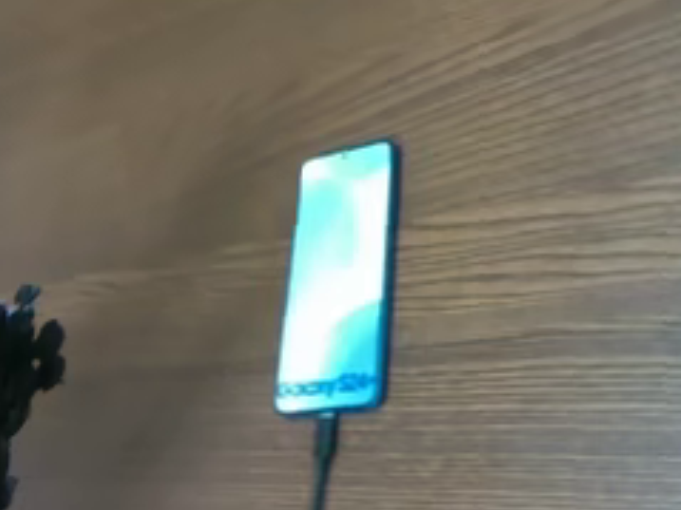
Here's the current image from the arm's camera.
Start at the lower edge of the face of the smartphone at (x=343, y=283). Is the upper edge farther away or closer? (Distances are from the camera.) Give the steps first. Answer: Normal (right, down, forward): (-0.62, -0.28, -0.73)
Result: farther away
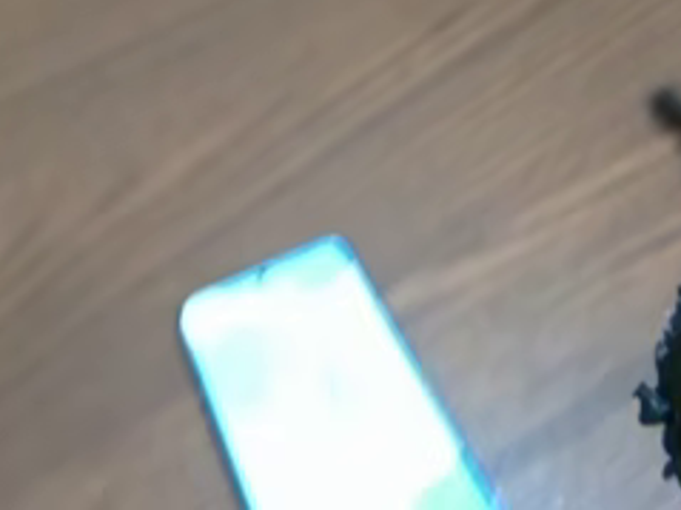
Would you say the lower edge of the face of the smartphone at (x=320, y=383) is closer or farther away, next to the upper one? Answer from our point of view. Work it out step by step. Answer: Normal (right, down, forward): (-0.11, -0.54, -0.84)
Result: closer
